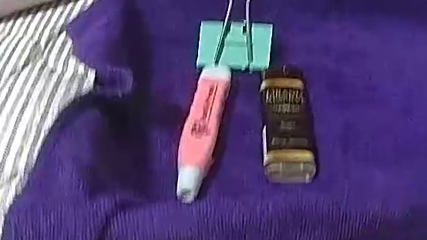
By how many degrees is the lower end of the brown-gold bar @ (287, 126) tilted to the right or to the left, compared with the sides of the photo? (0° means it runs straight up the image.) 5° to the right.
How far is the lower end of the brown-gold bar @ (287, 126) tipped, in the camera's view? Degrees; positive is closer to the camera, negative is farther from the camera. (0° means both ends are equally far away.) 49
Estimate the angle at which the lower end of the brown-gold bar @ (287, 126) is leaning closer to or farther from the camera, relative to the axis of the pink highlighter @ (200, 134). 1° closer to the camera.
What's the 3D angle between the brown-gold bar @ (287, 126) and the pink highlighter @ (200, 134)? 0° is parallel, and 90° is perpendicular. 6°.
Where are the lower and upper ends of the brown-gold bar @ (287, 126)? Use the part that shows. (292, 184) and (282, 68)
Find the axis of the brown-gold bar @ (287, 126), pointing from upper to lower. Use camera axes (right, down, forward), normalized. [-0.04, 0.65, -0.76]
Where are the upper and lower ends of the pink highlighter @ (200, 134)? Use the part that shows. (217, 67) and (186, 202)
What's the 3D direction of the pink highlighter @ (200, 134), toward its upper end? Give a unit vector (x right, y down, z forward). [0.13, -0.66, 0.74]
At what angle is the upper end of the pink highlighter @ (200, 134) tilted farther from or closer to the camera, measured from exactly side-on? 47° farther from the camera.
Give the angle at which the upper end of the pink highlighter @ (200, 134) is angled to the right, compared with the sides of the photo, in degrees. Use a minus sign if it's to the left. 13
